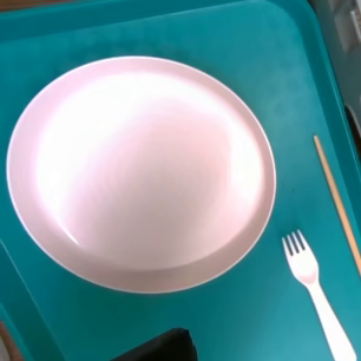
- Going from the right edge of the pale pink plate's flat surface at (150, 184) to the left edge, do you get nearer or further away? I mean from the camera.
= Further away.
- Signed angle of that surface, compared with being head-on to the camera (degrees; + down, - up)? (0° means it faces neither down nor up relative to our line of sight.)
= 4
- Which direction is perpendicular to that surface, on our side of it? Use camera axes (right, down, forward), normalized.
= (-0.13, 0.07, -0.99)
